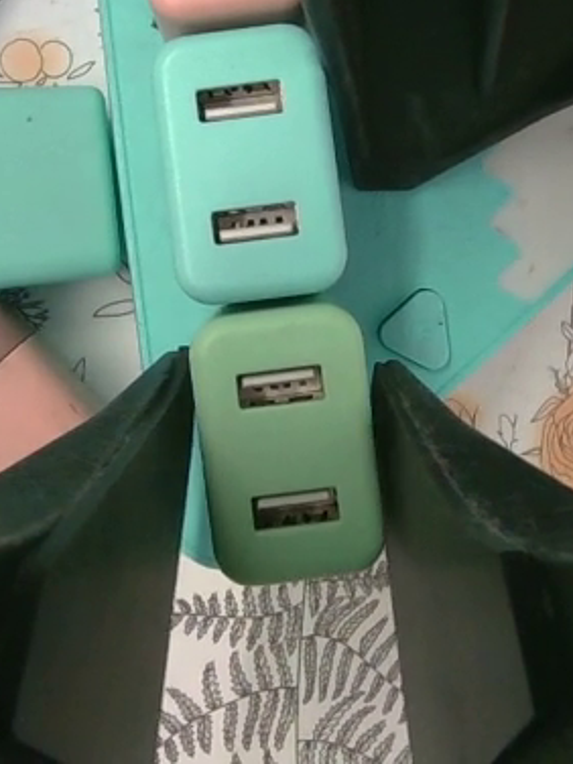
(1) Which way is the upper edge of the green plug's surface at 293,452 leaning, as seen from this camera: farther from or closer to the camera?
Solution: Closer to the camera.
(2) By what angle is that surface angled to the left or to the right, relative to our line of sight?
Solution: To the right by 4 deg.
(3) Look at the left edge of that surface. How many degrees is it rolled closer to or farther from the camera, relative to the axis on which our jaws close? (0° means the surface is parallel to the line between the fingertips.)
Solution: Closer to the camera by 4 deg.
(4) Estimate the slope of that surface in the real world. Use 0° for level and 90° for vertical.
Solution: 8 deg.
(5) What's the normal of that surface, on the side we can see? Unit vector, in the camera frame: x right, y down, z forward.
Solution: [0.06, 0.11, -0.99]
